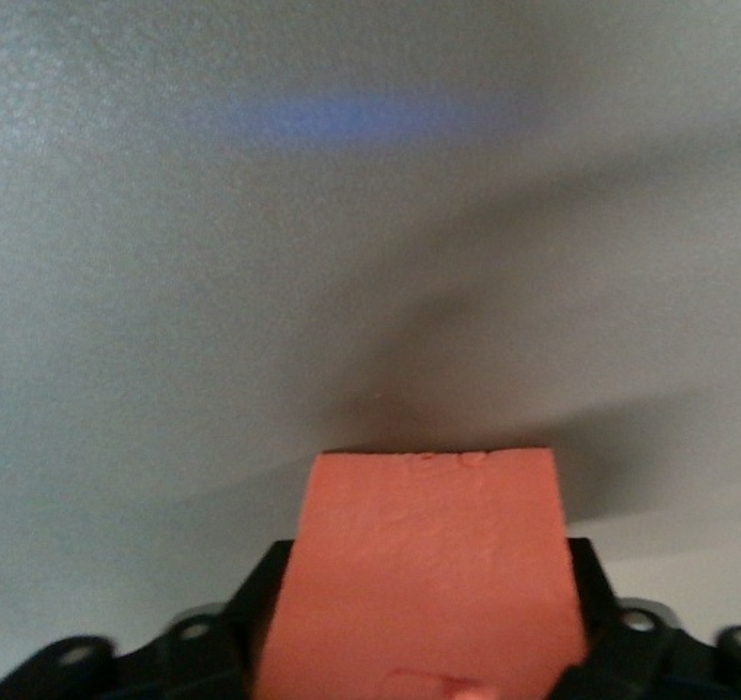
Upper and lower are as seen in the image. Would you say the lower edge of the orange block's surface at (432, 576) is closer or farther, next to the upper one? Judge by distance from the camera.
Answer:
Closer.
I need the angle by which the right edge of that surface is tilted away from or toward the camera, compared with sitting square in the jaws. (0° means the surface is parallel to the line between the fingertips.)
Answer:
1 degree away from the camera.
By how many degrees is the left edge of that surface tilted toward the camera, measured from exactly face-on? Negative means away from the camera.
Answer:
-3
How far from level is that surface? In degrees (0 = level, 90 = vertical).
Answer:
87 degrees.
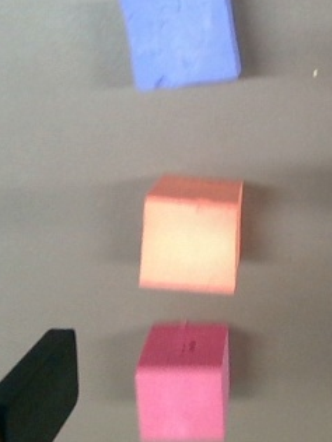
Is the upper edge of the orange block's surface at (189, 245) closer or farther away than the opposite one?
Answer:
Closer.
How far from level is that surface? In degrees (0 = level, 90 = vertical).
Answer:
0 degrees.
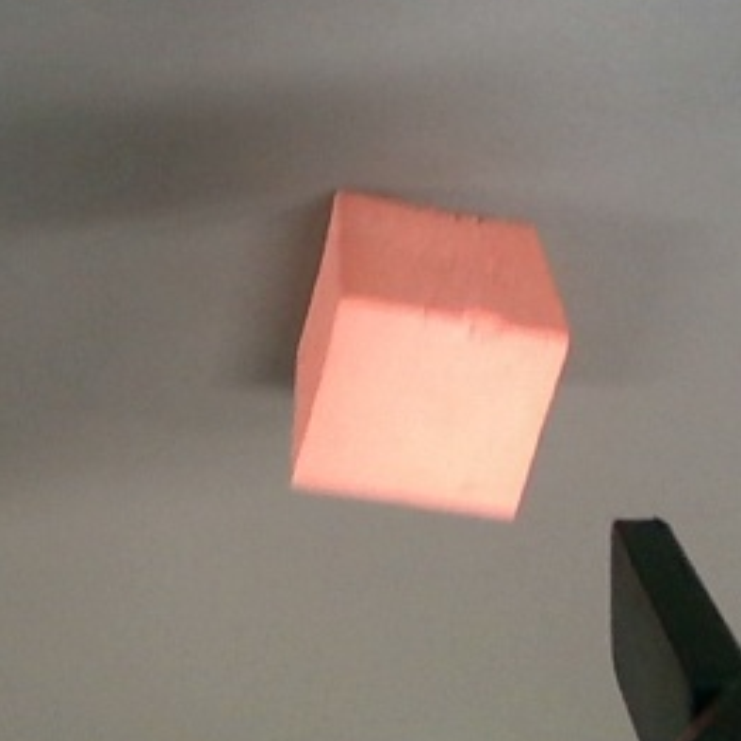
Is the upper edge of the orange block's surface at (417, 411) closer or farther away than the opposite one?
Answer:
Closer.
